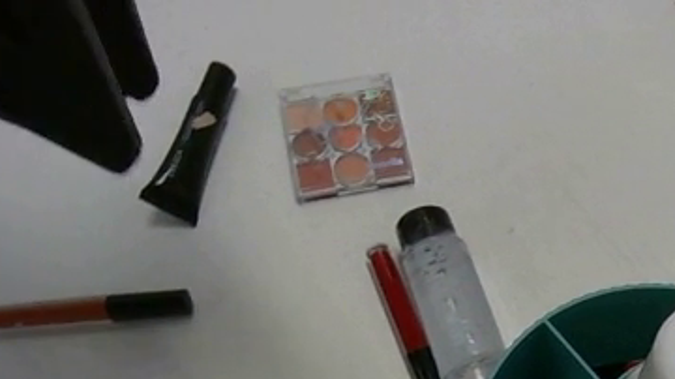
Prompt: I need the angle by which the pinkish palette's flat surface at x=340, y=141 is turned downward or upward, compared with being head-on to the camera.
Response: 43 degrees upward

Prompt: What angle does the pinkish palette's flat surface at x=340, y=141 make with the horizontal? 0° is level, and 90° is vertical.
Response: 1 degree

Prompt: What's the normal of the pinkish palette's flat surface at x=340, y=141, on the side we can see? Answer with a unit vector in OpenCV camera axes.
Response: [-0.16, -0.63, -0.76]

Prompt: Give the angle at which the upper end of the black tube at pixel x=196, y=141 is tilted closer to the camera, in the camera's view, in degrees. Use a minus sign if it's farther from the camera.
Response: -32

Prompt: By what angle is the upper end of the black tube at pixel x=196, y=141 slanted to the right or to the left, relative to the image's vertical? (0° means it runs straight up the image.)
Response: 22 degrees to the right

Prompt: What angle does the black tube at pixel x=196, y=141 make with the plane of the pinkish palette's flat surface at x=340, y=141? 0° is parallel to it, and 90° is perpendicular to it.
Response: 2 degrees

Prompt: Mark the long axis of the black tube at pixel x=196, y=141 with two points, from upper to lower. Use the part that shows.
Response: x=226, y=66 and x=167, y=213

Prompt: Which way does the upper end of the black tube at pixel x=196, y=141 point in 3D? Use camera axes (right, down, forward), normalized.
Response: [0.29, -0.79, 0.54]

